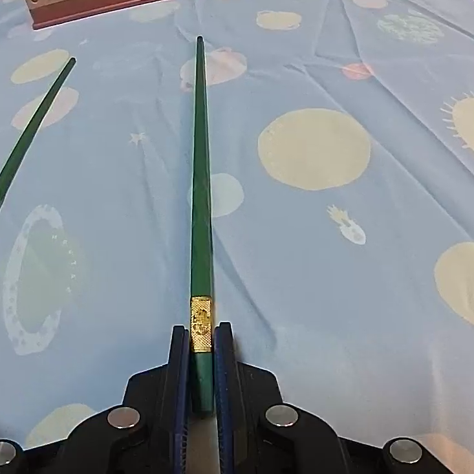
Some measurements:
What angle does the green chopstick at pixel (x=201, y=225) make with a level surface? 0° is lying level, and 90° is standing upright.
1°

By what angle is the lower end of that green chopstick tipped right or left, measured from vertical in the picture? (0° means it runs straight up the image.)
0°

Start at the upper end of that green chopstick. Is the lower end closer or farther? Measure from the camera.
Closer

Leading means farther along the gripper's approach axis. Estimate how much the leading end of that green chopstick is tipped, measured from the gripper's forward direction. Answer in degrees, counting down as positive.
-38

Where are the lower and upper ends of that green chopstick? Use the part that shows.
(x=202, y=414) and (x=200, y=36)

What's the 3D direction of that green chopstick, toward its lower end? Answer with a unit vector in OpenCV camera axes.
[0.06, 0.79, -0.61]

